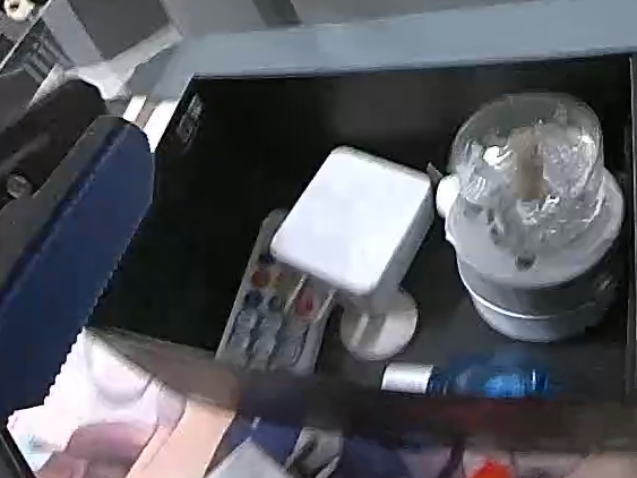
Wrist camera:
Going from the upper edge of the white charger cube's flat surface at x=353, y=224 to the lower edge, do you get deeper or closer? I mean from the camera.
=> closer
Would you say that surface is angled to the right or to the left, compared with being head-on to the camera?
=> to the left
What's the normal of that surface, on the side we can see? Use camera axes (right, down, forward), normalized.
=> (-0.20, -0.44, -0.88)
